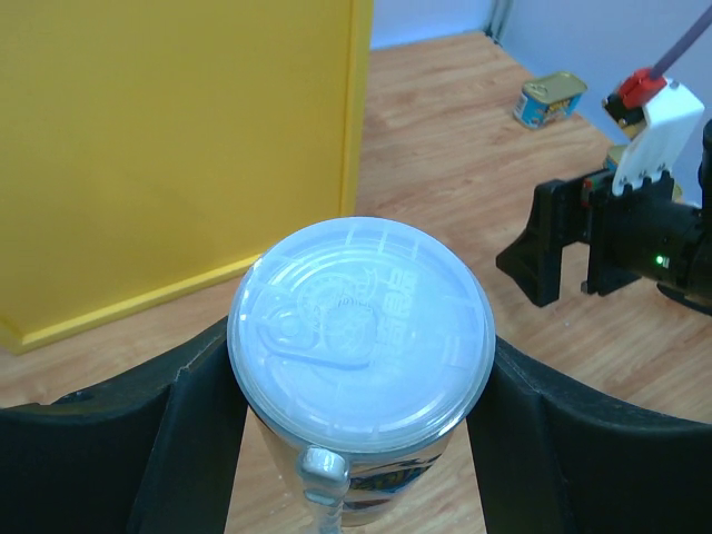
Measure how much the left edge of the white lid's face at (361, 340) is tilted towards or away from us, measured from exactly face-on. Towards by 2 deg.
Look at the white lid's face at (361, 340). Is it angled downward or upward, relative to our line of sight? Up.
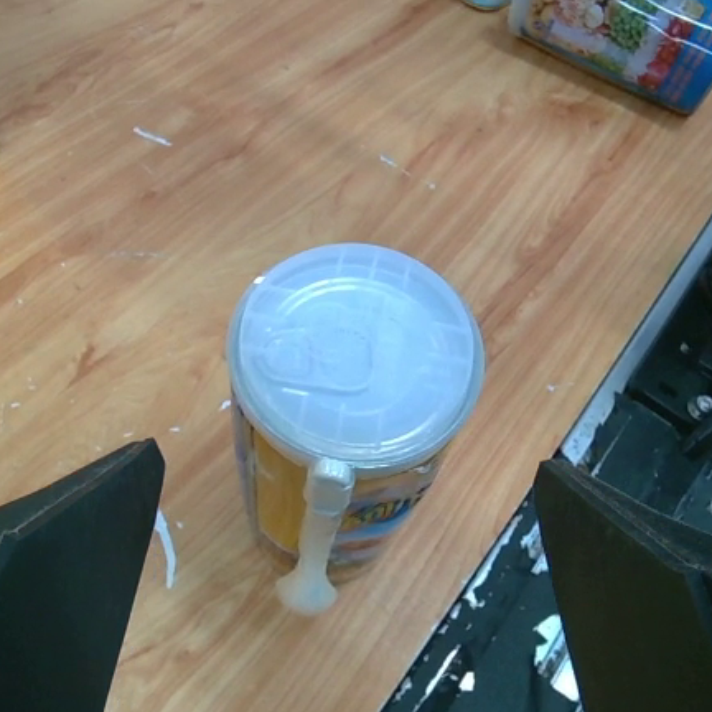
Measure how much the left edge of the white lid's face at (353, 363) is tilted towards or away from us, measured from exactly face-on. Towards by 5 deg.
